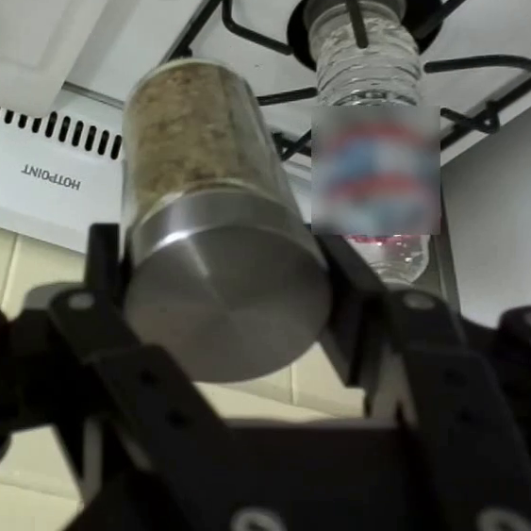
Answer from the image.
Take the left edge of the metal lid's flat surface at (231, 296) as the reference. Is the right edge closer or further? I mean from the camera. Further.
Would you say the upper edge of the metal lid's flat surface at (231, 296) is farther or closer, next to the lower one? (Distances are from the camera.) Closer.
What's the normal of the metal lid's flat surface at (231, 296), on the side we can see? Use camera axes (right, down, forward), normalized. [0.23, 0.48, -0.84]
